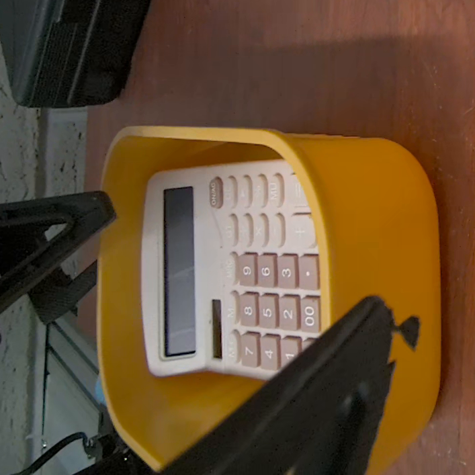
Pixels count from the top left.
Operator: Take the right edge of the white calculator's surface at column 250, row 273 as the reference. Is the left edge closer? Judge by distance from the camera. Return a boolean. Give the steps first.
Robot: Normal (right, down, forward): (-0.86, 0.20, -0.46)
Result: False
